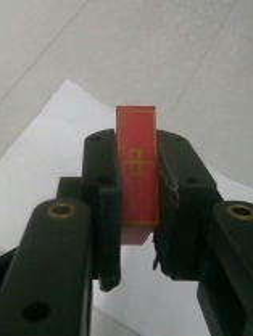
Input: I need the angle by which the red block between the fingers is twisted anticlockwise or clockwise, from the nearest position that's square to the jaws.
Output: 1 deg anticlockwise
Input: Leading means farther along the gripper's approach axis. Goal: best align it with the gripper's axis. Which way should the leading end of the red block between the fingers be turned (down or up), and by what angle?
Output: turn it 63 deg down
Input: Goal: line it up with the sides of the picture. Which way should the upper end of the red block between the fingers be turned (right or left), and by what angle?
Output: turn it 2 deg right
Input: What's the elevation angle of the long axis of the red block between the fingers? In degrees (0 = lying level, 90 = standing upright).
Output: 13 deg
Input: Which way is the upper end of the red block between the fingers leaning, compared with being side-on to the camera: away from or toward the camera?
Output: away from the camera
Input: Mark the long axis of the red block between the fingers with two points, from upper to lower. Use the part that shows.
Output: 137,106 and 142,243
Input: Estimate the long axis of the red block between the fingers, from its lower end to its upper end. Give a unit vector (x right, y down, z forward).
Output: [-0.03, -0.97, 0.24]
